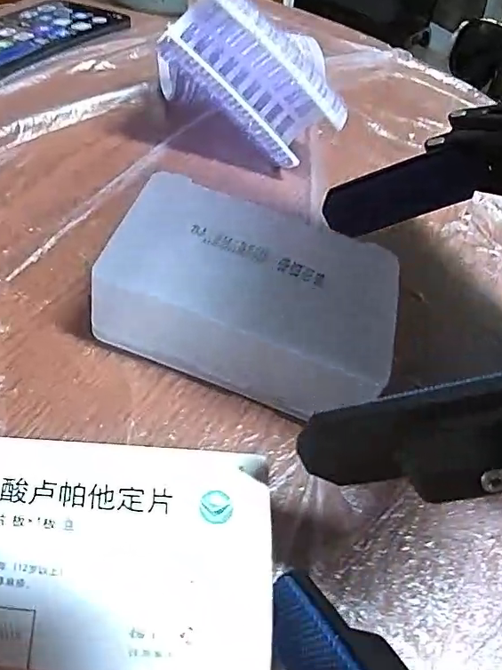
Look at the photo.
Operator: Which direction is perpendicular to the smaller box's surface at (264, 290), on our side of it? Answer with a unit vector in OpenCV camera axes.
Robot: x=0.24, y=-0.60, z=-0.77
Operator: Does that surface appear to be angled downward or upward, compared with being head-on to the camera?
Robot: Up.
